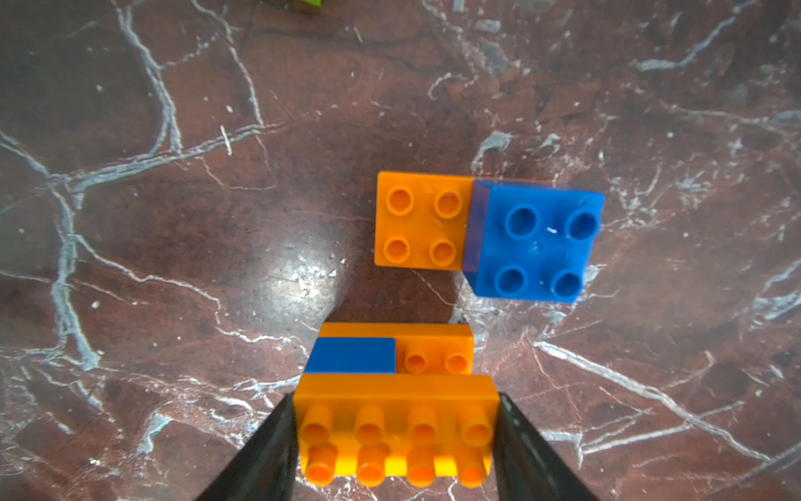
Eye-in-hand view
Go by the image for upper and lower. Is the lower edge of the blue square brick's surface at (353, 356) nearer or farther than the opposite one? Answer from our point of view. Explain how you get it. Normal (right, down, forward): (0.03, -0.95, -0.32)
Result: Nearer.
